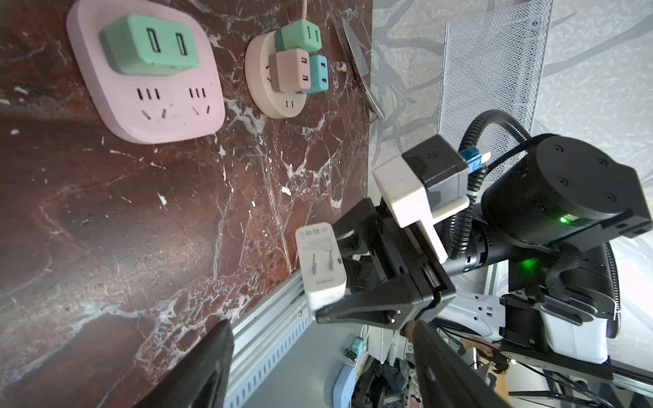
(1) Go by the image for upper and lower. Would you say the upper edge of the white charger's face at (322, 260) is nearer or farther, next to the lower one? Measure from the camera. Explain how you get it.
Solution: Normal (right, down, forward): [-0.01, -0.67, -0.75]
Result: farther
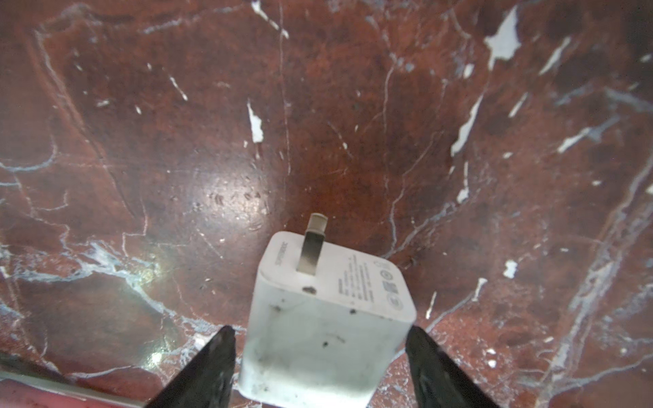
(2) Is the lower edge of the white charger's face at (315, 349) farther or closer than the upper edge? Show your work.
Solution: Normal (right, down, forward): [0.00, 0.35, -0.94]
Result: farther
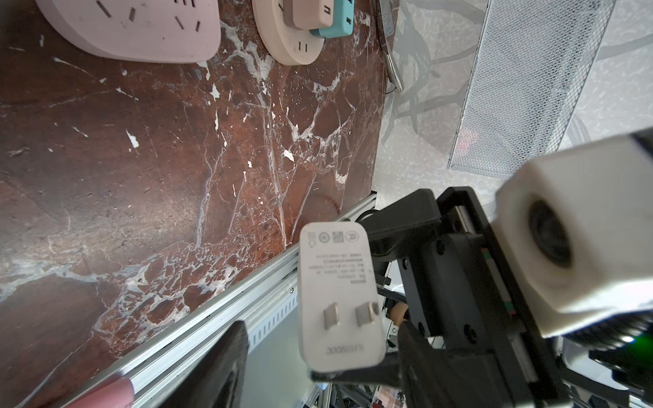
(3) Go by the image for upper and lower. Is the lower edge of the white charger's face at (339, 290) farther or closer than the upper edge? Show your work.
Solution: Normal (right, down, forward): [0.12, -0.50, -0.86]
Result: closer
